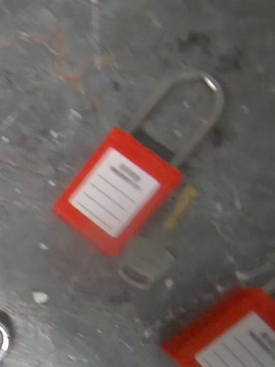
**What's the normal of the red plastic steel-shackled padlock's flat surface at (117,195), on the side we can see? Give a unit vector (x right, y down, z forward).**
(0.22, -0.21, -0.95)

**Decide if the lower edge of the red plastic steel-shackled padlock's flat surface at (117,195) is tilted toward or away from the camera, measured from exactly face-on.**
toward the camera

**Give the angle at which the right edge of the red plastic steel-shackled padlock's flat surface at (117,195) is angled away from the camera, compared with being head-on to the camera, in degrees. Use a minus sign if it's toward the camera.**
10

